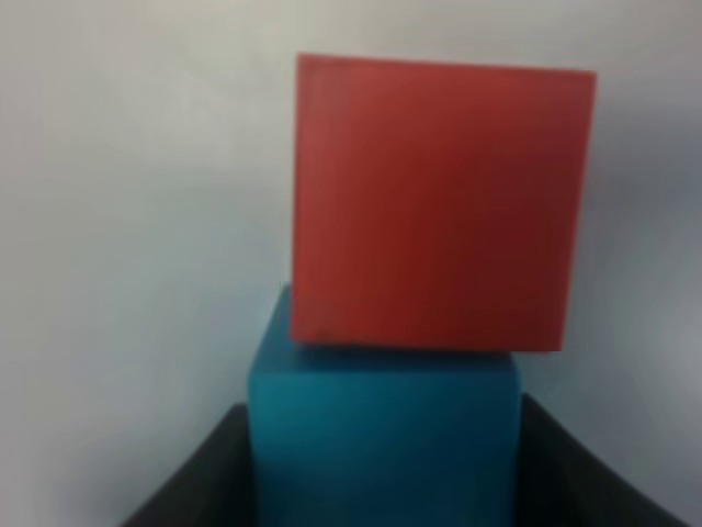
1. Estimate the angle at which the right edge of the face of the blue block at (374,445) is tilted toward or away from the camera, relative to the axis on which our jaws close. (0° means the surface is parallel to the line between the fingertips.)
0 deg
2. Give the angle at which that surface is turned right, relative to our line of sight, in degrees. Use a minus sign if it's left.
3
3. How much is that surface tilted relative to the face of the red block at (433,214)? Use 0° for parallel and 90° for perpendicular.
1 deg
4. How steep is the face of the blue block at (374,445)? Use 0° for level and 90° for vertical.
4 deg
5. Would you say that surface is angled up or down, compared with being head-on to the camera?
Down
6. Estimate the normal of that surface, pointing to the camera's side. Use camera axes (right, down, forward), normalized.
x=0.01, y=0.22, z=-0.98
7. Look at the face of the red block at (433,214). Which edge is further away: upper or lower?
Lower
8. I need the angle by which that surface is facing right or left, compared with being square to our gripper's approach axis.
2 deg right
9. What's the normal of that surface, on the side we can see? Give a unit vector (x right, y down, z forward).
x=0.03, y=0.22, z=-0.97
